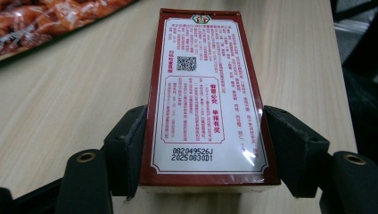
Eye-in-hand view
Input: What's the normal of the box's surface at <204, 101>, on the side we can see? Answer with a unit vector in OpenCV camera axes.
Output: (0.05, -0.52, -0.86)
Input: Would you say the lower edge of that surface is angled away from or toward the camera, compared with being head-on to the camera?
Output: toward the camera
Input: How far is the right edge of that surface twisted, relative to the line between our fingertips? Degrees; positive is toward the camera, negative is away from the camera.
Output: -3
